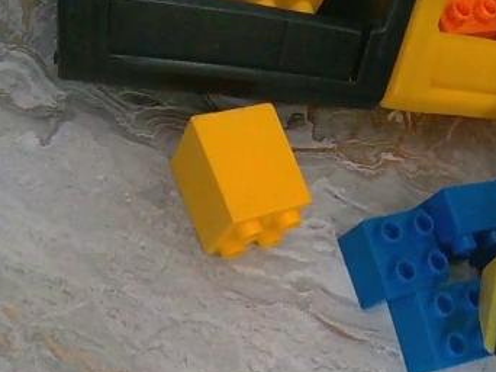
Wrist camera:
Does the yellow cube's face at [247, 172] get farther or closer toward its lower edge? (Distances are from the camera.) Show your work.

Normal (right, down, forward): [0.34, -0.43, -0.84]
Result: closer

